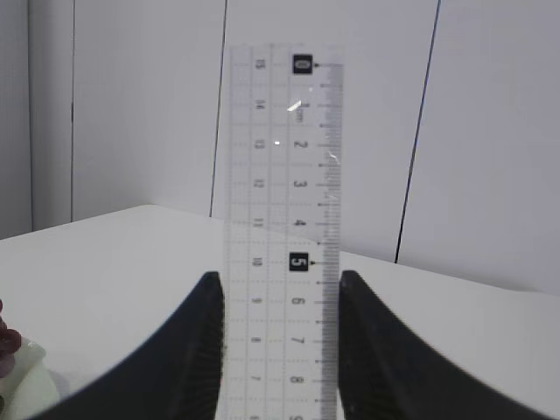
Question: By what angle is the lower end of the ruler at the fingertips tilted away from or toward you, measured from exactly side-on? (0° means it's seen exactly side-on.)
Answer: 4° away

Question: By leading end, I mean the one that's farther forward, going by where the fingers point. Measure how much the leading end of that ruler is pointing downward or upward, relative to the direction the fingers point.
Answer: 65° up

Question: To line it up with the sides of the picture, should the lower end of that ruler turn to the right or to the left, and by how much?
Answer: Turn it 1° left

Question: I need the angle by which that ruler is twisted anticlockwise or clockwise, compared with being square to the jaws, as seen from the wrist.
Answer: 1° anticlockwise

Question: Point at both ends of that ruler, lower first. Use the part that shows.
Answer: 288,419 and 280,43

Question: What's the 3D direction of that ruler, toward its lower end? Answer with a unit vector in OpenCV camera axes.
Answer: x=0.02, y=1.00, z=0.03

